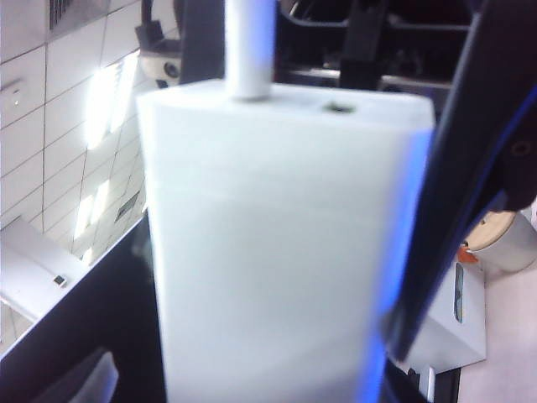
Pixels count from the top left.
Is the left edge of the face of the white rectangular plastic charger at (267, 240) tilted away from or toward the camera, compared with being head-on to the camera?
away from the camera
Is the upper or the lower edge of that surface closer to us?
the upper edge
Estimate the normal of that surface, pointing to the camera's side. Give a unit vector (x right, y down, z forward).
(-0.26, 0.37, -0.89)
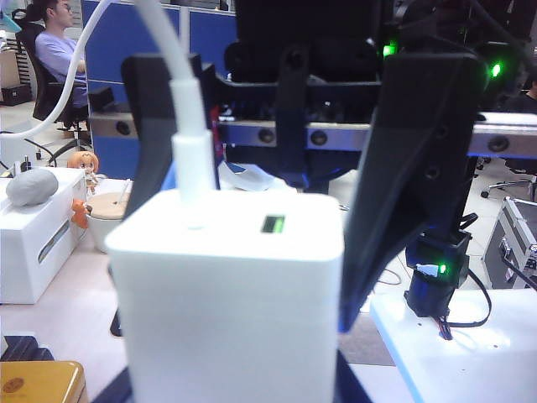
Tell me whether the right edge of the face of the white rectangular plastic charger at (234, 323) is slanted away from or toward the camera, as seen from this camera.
toward the camera
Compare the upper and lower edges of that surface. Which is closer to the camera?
the upper edge
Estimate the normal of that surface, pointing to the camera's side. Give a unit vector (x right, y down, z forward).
(-0.10, 0.38, -0.92)
